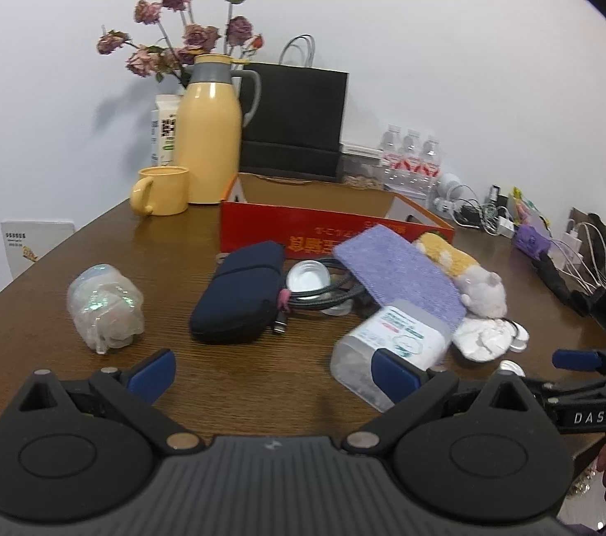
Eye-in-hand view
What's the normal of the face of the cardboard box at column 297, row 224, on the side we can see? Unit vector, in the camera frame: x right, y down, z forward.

[0.10, 0.49, -0.87]

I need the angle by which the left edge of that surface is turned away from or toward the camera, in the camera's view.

6° toward

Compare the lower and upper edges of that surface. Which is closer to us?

Upper

